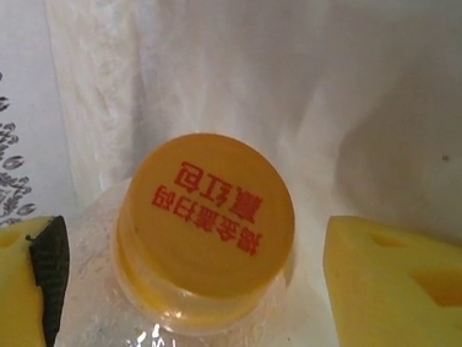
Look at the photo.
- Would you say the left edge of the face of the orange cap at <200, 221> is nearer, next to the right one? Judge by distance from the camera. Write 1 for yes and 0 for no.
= 1
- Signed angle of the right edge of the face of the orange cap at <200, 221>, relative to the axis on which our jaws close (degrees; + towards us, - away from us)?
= -7
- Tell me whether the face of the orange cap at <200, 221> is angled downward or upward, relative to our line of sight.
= up
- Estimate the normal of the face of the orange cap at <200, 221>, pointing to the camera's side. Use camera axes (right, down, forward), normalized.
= [0.19, -0.38, -0.91]
